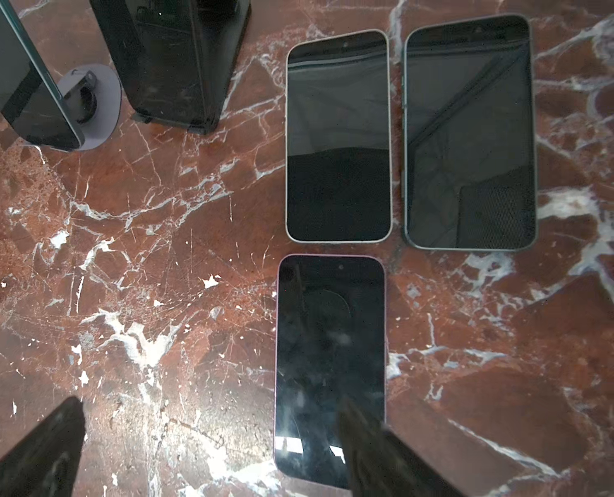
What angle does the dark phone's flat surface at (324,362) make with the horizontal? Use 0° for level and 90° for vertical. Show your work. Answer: Normal (right, down, forward): [0.05, -0.07, -1.00]
Up: [0.08, -0.11, -0.99]
Result: 3°
